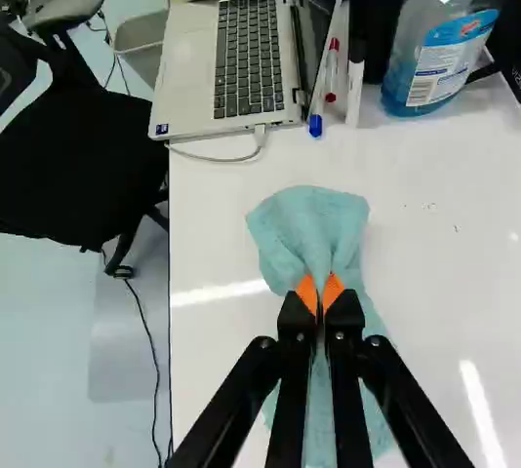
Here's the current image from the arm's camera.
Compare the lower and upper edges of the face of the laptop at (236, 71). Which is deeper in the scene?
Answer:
the upper edge
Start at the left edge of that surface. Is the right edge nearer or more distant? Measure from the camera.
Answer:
nearer
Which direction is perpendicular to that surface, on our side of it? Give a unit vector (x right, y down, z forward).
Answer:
x=-0.29, y=-0.32, z=-0.90
